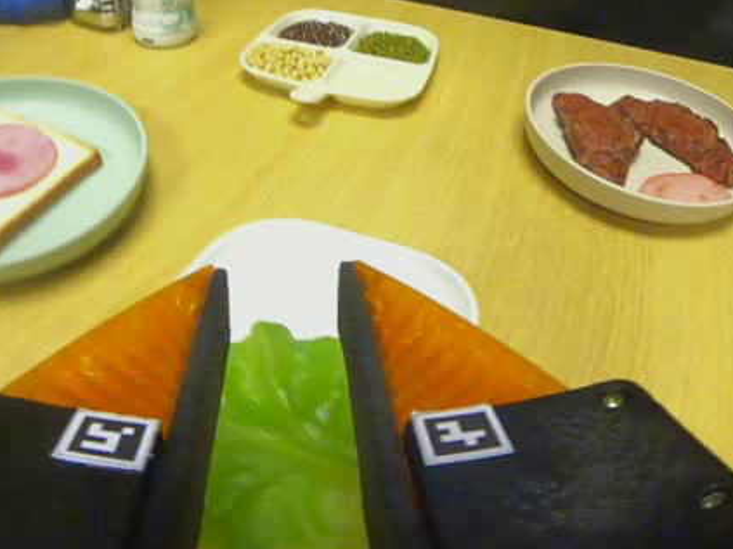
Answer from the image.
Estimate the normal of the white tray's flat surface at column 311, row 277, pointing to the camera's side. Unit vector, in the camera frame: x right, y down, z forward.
x=0.12, y=-0.61, z=-0.79
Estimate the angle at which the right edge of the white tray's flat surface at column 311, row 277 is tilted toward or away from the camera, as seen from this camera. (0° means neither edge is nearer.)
Away by 4 deg
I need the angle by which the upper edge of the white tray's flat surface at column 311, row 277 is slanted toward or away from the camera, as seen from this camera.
Away by 37 deg
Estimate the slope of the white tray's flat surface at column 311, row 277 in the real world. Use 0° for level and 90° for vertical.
0 deg
